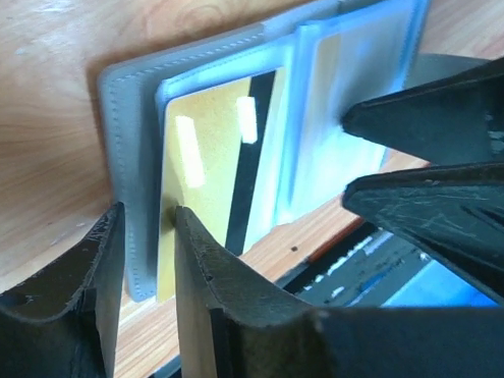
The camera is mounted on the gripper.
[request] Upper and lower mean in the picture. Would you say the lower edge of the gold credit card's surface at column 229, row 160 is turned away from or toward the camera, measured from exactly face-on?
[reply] away
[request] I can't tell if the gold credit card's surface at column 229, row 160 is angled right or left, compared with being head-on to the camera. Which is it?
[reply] right
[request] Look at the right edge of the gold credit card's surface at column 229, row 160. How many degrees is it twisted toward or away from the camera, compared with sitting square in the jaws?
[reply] away by 31 deg
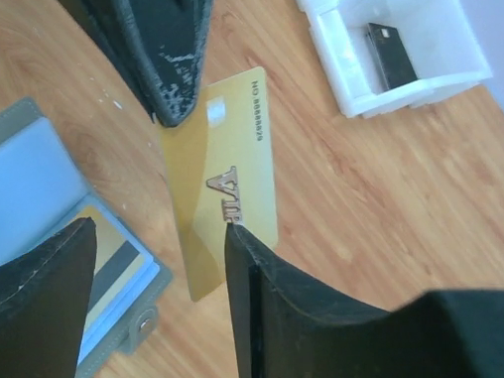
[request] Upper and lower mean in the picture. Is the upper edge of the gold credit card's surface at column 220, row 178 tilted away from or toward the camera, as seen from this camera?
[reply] toward
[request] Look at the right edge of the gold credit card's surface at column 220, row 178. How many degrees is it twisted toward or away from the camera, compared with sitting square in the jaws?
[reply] away by 37 deg
